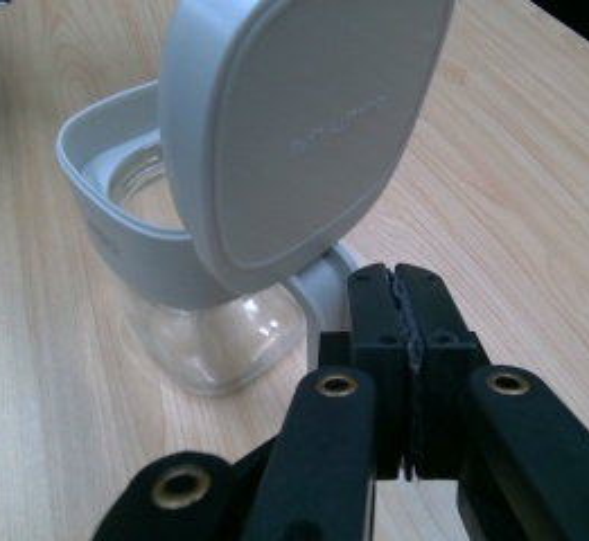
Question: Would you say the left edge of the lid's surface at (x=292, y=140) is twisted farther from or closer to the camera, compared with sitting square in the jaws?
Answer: closer

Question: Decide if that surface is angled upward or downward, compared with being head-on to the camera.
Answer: down

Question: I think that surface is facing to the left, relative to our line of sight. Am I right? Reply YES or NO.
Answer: NO

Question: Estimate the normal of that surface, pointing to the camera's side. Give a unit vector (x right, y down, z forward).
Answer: x=0.68, y=0.58, z=-0.45

